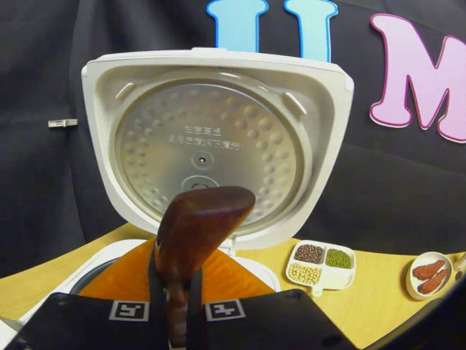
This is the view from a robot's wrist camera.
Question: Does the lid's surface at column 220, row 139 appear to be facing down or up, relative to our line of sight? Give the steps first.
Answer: Normal (right, down, forward): x=-0.12, y=0.58, z=-0.81
Result: Down

